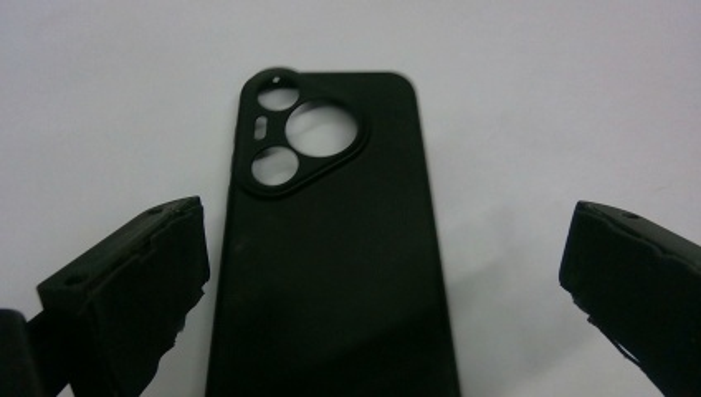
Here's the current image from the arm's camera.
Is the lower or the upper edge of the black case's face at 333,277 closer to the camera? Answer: Lower
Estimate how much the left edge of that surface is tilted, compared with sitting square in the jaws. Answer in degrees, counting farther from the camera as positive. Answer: -2
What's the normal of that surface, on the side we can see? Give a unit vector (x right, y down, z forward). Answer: (0.03, -0.41, -0.91)
